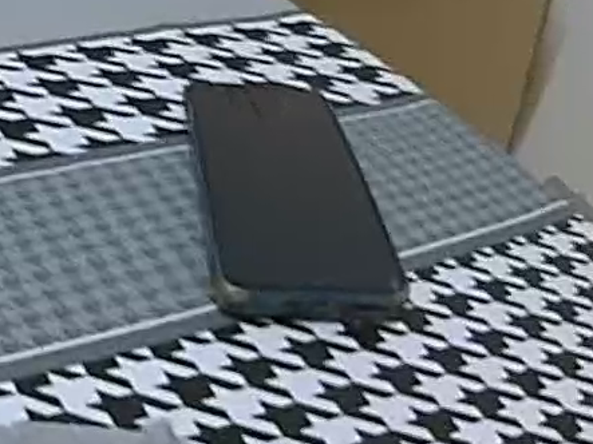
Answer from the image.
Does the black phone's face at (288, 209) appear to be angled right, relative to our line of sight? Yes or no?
yes
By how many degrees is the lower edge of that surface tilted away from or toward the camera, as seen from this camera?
56° toward the camera
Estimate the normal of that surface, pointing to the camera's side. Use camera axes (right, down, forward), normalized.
(0.18, -0.80, -0.57)
